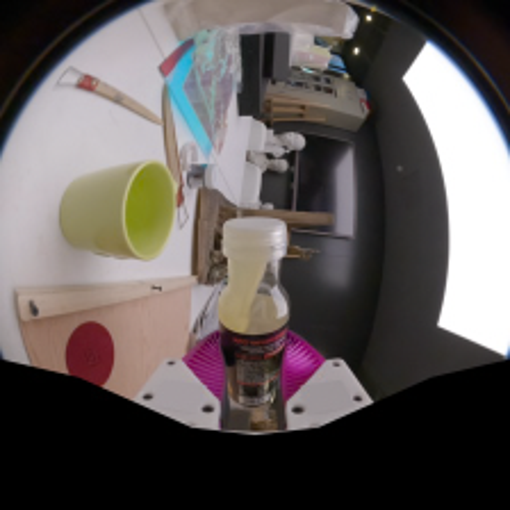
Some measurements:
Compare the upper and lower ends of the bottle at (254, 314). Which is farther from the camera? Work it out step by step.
Ends: lower (255, 408); upper (253, 217)
Axis, upper to lower (right, down, forward): x=0.01, y=0.97, z=0.23
Result: the lower end
